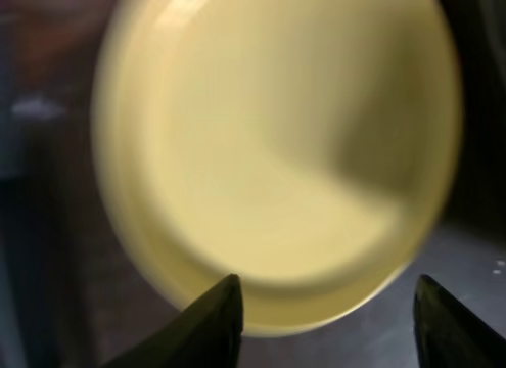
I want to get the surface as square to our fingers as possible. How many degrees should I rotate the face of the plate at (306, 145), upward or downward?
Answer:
turn it 22 degrees down
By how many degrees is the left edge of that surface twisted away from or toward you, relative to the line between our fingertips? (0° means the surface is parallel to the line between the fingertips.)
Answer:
25 degrees away
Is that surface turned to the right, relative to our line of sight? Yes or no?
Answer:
no
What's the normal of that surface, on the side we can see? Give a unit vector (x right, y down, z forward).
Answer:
[-0.61, 0.05, -0.79]
